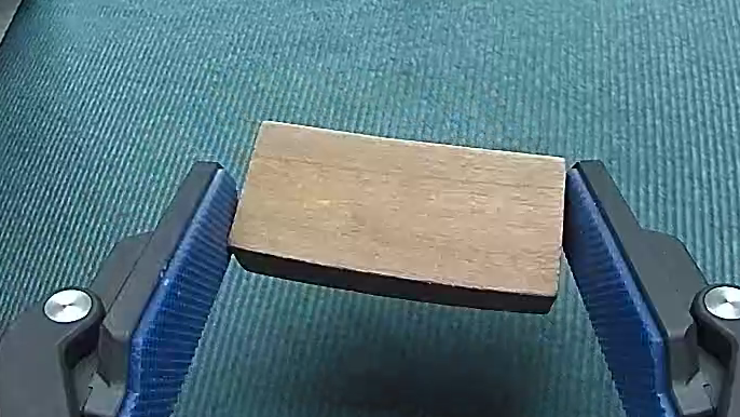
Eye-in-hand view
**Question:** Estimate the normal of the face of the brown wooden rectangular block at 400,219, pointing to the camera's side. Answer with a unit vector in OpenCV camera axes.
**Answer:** (-0.11, -0.33, -0.94)

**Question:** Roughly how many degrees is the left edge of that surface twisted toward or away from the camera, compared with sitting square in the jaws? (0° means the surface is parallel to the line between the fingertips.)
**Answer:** 4 degrees away from the camera.

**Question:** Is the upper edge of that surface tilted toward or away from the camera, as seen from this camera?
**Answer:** Away from the camera.

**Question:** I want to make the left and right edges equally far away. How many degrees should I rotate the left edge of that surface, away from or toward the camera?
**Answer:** Turn it 4 degrees toward the camera.

